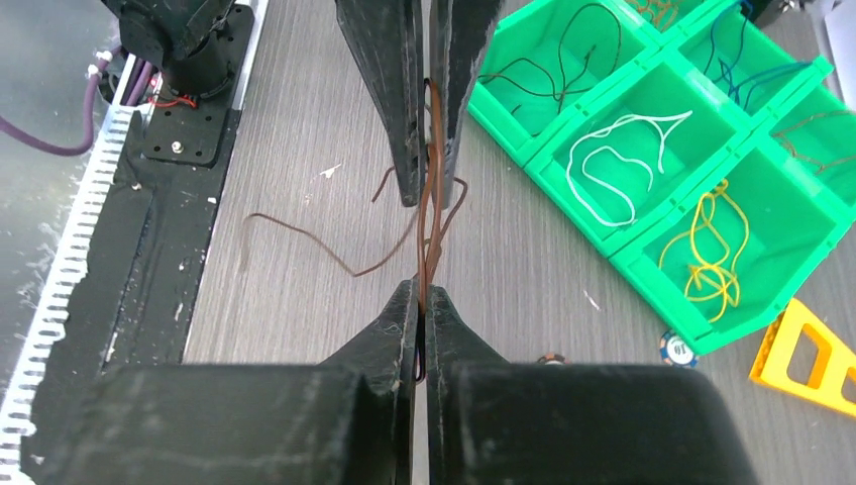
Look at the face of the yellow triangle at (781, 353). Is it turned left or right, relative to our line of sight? Right.
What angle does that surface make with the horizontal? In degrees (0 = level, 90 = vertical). 0°.
